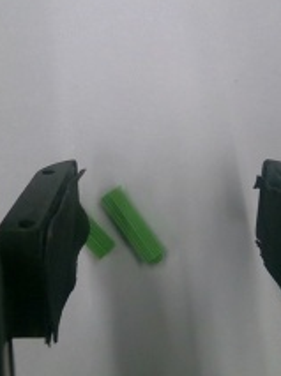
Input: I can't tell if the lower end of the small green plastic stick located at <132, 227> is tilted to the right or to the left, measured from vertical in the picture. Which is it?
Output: To the right.
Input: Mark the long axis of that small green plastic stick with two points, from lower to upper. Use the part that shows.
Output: <158, 261> and <108, 193>
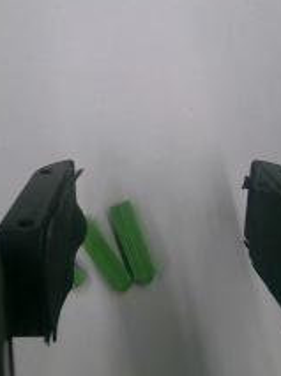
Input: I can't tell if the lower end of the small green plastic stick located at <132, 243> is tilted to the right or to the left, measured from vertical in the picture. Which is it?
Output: To the right.
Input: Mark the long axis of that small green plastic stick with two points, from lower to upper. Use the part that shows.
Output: <146, 283> and <117, 204>
